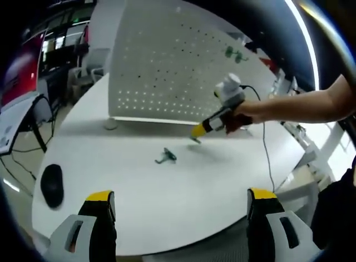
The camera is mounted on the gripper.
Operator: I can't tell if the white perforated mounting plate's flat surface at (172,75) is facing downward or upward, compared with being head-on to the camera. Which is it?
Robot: down
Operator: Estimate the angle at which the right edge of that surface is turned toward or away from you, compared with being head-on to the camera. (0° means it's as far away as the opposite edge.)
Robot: away by 14°
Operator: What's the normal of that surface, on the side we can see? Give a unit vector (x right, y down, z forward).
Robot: (0.28, 0.63, -0.72)
